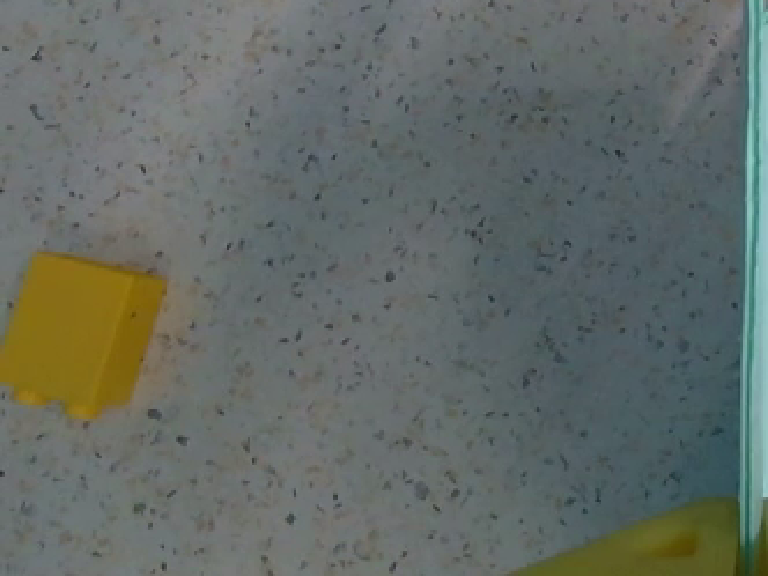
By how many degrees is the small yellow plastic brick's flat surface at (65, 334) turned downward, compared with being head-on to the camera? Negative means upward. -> -2
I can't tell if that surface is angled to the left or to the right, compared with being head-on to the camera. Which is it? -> Left.
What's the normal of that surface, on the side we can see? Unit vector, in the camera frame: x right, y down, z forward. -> (-0.39, -0.06, -0.92)
